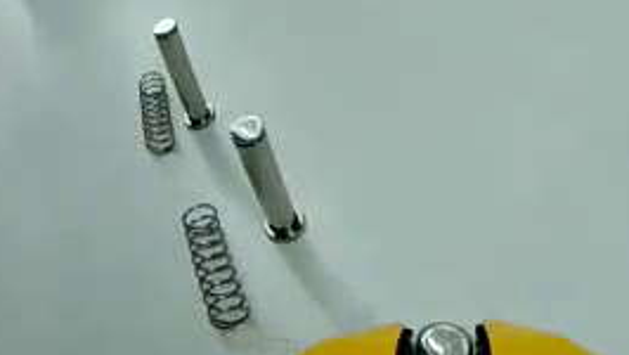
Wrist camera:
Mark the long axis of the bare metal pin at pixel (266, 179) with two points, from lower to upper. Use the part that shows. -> (291, 240) and (243, 116)
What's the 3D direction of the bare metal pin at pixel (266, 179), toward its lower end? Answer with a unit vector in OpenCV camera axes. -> [0.16, 0.61, 0.77]
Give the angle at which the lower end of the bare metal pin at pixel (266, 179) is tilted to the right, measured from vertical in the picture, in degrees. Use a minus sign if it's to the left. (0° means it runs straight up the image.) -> 21
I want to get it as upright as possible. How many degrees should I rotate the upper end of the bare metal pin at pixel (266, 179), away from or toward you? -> 0°
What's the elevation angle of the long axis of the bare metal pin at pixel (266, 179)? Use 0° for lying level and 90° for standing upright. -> 89°
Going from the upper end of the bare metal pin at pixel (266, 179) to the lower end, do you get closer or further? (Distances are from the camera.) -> further
